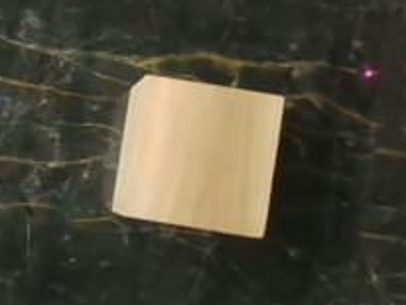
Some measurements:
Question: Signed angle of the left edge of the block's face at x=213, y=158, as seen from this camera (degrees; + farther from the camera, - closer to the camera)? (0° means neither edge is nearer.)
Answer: -10

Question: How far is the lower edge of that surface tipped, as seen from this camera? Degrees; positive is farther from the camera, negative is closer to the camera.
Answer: -3

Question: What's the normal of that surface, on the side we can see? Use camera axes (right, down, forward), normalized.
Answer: (0.16, -0.05, -0.99)

